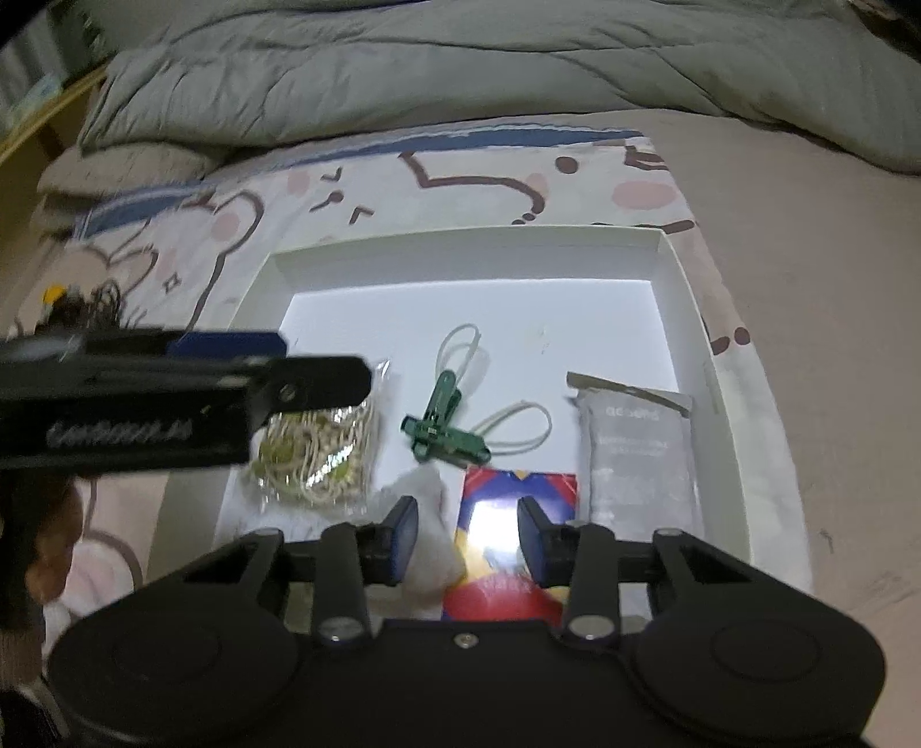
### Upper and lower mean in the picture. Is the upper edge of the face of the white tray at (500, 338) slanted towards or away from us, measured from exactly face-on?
away

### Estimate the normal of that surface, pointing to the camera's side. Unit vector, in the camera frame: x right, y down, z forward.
[-0.14, -0.57, -0.81]

